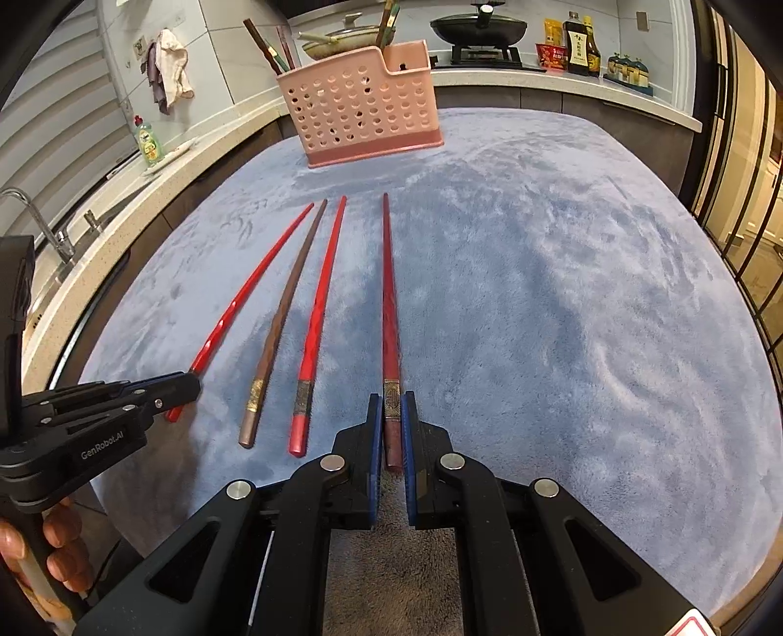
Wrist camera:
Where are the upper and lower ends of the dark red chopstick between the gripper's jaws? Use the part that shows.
column 385, row 193 and column 395, row 473
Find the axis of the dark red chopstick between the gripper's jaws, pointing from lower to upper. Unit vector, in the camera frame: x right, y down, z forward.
[-0.03, -0.71, 0.70]
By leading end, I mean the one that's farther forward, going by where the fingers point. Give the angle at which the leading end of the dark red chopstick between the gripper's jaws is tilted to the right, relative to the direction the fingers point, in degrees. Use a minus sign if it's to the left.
-2
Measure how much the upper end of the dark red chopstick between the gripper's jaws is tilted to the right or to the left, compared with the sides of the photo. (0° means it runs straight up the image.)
2° left
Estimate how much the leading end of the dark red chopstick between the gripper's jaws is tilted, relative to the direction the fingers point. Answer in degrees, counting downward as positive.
-33
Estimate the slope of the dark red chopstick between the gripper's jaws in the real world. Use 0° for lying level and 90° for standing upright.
5°
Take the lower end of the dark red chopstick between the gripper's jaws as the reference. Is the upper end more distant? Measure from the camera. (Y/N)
Y
